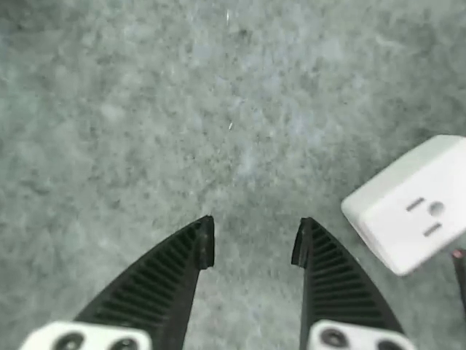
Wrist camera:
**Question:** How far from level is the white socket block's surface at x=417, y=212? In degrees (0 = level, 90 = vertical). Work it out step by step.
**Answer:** Normal (right, down, forward): [0.02, 0.16, -0.99]
Up: [0.03, 0.19, -0.98]
Result: 1 deg

